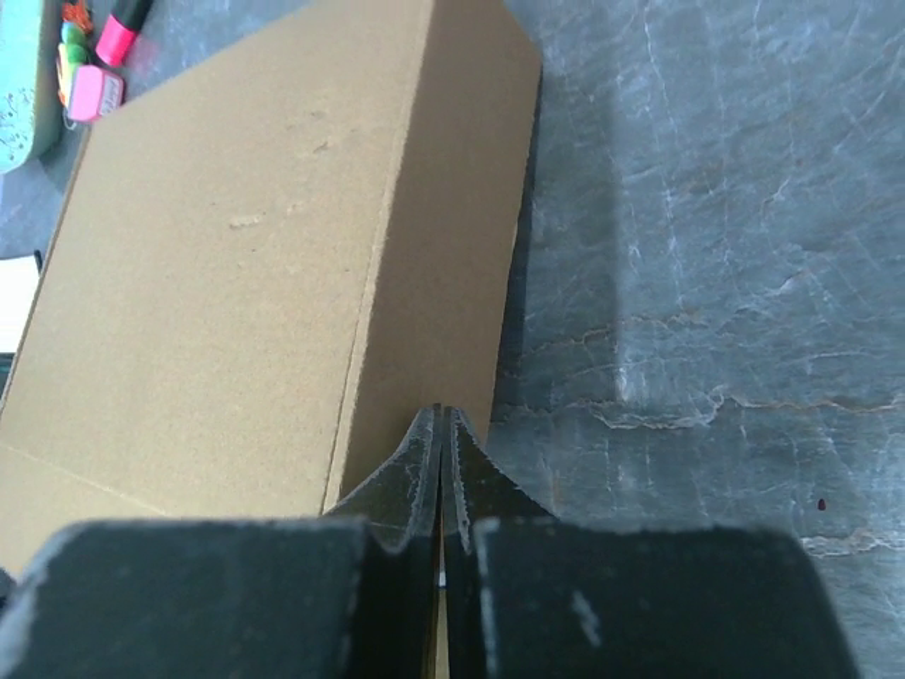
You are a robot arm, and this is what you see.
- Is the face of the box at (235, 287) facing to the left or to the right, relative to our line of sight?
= to the left
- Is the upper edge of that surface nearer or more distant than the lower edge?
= more distant
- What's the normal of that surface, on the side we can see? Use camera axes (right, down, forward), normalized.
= (-0.58, -0.23, -0.79)
